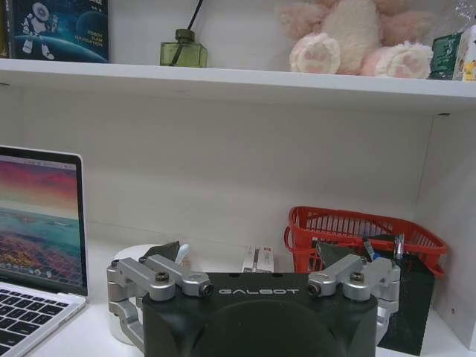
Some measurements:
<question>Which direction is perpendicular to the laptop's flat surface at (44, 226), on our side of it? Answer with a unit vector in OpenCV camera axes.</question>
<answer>(-0.19, 0.20, -0.96)</answer>
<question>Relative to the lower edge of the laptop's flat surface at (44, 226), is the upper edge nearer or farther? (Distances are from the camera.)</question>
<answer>nearer</answer>
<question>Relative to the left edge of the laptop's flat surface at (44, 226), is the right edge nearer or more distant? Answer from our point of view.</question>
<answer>nearer</answer>
